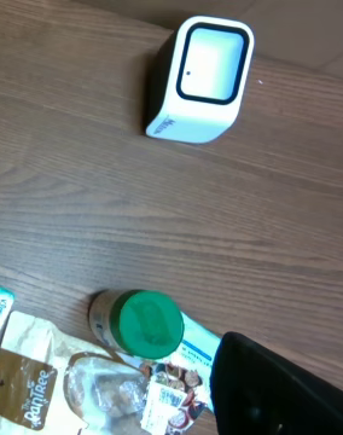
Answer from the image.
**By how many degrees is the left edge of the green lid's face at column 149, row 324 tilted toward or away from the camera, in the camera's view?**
Toward the camera by 26 deg.

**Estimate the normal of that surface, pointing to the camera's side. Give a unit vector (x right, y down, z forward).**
x=0.49, y=-0.15, z=-0.86

